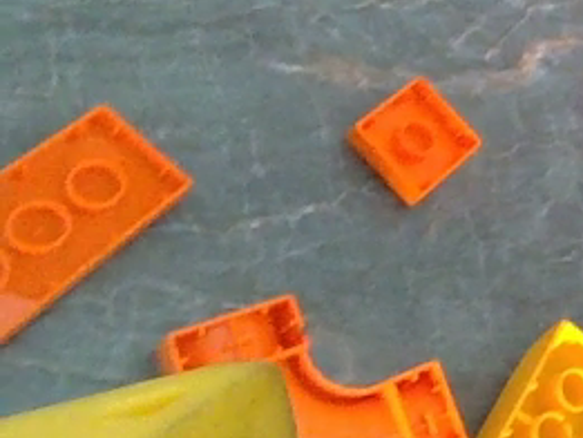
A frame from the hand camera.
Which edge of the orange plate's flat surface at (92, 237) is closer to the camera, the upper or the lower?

The lower edge.

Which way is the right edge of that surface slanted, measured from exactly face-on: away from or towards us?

Away from us.

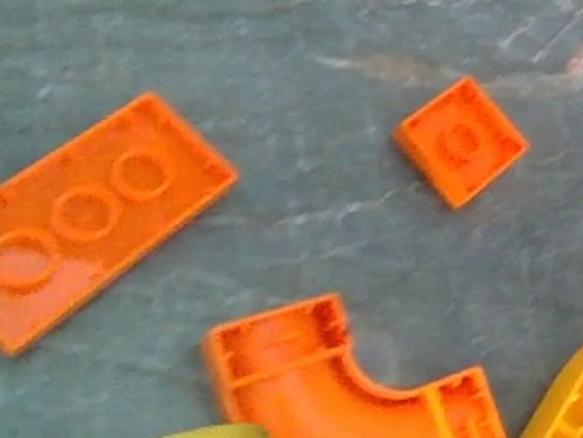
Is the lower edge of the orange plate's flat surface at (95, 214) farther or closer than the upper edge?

Closer.

